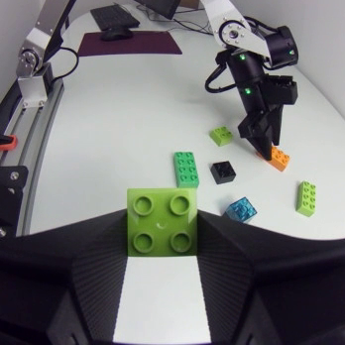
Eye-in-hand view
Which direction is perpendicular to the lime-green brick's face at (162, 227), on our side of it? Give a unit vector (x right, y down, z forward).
[0.04, -0.11, -0.99]

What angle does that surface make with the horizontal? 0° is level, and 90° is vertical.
31 degrees

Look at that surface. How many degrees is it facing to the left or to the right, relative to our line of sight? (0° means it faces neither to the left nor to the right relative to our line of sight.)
0 degrees

